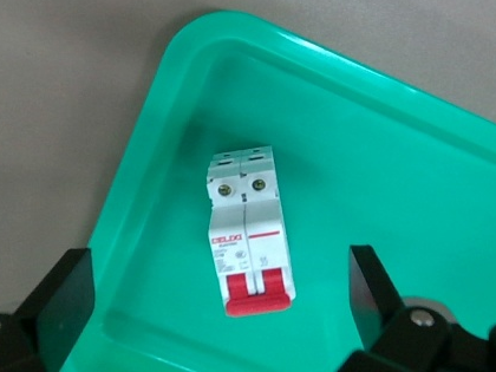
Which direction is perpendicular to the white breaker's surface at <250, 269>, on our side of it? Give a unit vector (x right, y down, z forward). (-0.06, 0.29, -0.95)
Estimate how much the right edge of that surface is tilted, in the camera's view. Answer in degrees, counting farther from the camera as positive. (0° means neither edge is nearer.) -3
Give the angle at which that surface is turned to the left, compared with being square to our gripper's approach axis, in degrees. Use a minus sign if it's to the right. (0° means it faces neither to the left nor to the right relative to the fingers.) 4
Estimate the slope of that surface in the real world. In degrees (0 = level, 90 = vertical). 8°.
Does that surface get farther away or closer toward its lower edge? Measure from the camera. Farther away.
